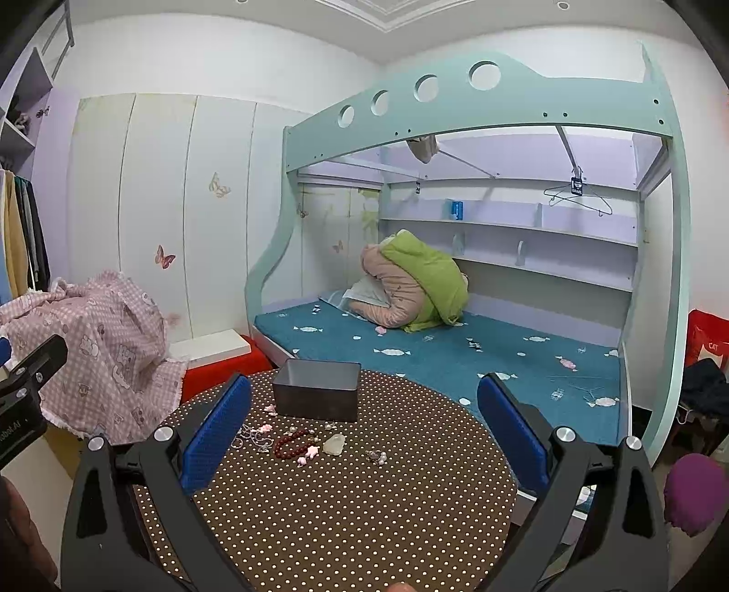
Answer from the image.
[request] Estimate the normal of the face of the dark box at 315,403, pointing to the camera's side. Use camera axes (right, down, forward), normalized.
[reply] (-0.05, 0.25, -0.97)
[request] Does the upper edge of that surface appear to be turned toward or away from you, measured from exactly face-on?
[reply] toward
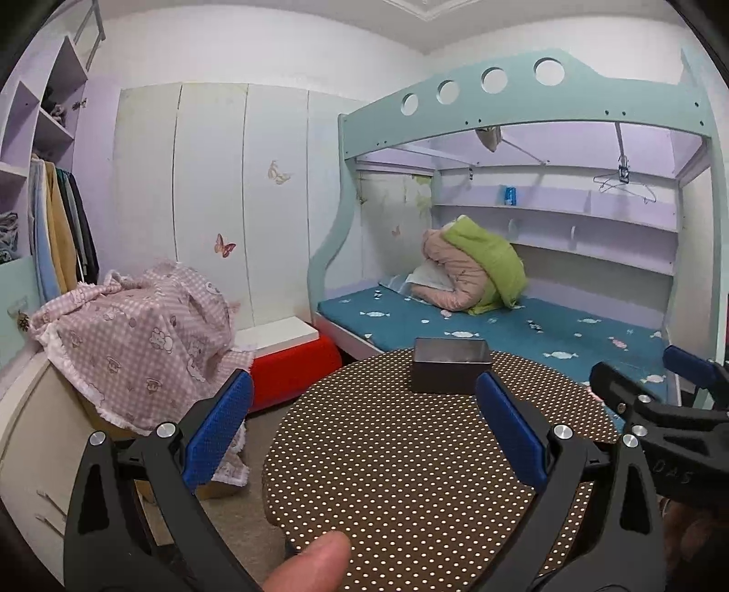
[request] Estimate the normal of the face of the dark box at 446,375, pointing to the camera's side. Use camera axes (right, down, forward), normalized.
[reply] (-0.20, 0.30, -0.93)
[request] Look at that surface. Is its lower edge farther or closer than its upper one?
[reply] farther
